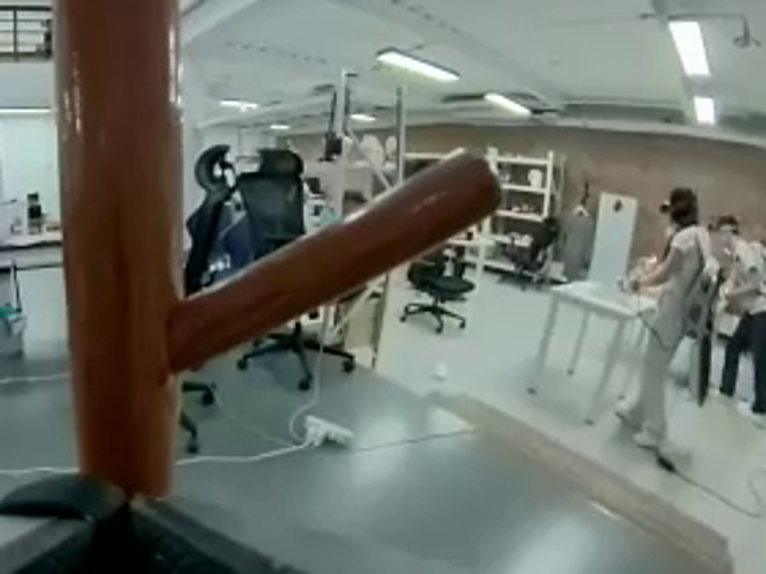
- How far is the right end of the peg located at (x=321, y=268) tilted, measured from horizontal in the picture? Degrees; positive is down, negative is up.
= -27
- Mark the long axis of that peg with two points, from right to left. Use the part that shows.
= (x=494, y=175) and (x=162, y=346)
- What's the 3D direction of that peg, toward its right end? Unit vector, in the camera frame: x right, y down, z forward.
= (0.89, -0.45, 0.06)
